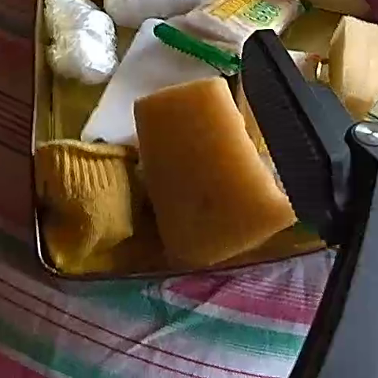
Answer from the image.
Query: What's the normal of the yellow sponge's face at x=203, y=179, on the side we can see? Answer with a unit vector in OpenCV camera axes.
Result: x=-0.18, y=0.07, z=-0.98
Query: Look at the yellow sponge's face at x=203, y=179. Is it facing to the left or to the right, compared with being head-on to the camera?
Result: To the left.
